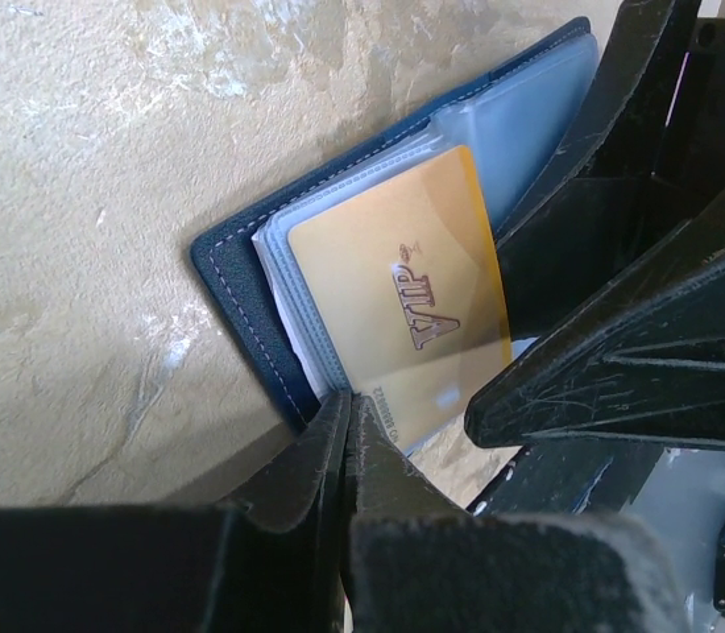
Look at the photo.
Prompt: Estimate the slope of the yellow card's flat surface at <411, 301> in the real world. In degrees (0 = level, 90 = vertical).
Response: 19 degrees

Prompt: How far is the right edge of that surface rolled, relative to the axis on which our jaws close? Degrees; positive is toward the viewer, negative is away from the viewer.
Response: -27

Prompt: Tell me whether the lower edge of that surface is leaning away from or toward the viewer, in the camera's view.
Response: away

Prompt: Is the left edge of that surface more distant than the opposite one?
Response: nope

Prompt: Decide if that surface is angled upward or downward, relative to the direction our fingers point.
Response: up

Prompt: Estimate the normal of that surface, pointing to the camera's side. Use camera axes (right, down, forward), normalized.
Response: [0.44, 0.35, -0.83]

